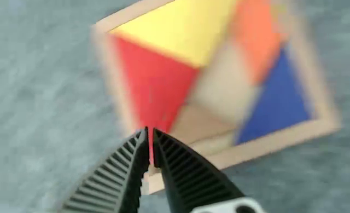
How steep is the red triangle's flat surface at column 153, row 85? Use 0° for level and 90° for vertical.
1 deg
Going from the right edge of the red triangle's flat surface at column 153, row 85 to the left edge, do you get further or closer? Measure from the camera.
further
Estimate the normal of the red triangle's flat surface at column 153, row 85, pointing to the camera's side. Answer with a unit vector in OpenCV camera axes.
[-0.19, -0.04, -0.98]
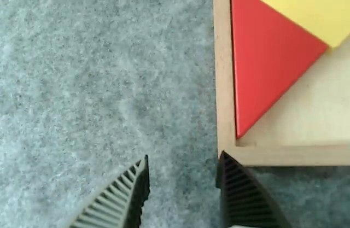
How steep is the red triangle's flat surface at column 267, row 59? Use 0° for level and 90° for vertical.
1 deg
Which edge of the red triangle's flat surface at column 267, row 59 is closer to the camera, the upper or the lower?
lower
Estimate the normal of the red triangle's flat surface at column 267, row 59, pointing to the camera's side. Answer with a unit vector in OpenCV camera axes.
[-0.20, -0.25, -0.95]
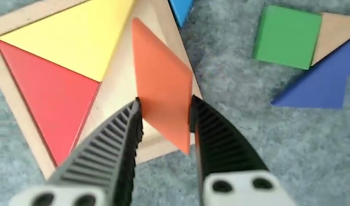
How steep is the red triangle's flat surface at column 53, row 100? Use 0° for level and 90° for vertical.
2 deg
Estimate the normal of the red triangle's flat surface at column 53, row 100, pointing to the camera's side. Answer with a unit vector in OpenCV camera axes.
[-0.04, 0.25, -0.97]
